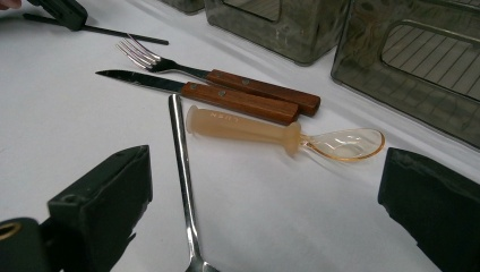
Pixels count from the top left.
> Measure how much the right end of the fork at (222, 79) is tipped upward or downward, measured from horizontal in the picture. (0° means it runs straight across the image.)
Down by 14°.
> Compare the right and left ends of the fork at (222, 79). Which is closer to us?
Right.
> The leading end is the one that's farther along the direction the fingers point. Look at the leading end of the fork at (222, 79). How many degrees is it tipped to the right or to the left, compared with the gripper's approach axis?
Left by 60°.
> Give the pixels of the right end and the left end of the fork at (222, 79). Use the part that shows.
(320, 103) and (115, 53)
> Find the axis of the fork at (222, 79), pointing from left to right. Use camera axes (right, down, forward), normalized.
x=0.86, y=0.30, z=-0.42
